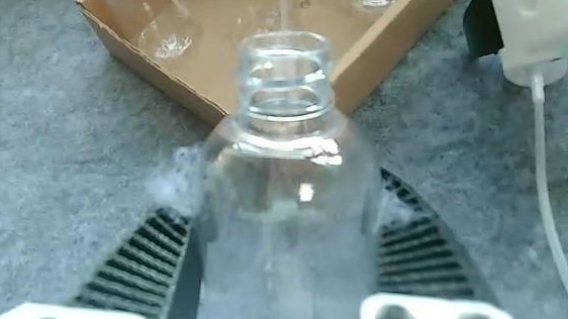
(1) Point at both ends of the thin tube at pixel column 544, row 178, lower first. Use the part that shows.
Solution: column 556, row 290 and column 531, row 72
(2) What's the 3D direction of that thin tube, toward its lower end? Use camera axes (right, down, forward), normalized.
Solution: x=-0.17, y=0.89, z=-0.43
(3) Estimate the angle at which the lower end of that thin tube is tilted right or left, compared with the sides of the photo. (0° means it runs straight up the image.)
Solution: right by 6°
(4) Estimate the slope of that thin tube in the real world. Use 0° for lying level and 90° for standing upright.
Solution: 2°
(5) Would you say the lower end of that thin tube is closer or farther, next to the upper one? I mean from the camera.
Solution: closer
